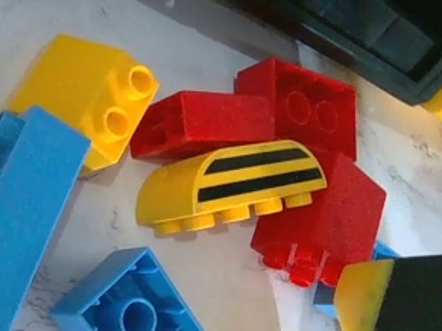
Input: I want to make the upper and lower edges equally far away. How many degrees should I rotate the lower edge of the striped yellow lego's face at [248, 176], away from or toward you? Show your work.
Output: Normal (right, down, forward): [0.67, -0.15, -0.73]
Result: turn it 11 degrees away from me
